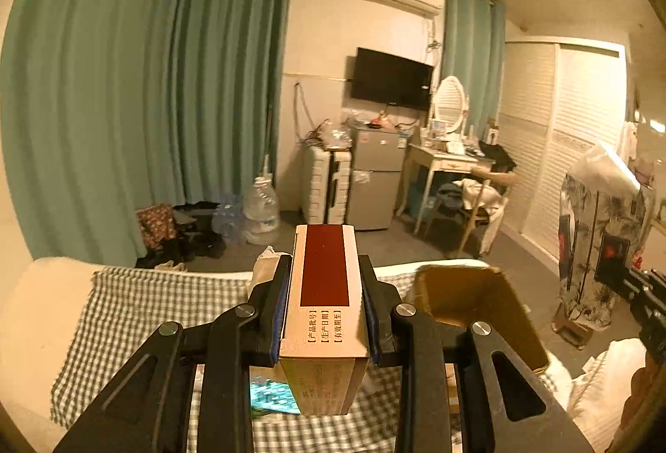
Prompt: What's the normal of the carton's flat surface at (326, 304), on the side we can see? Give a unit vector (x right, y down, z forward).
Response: x=-0.02, y=-0.79, z=-0.61

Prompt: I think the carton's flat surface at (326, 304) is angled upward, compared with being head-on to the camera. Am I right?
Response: yep

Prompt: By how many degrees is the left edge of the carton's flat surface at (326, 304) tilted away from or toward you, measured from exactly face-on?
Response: away from me by 2°

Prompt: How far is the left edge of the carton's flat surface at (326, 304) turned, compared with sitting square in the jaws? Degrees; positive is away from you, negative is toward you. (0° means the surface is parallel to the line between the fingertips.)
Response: 3

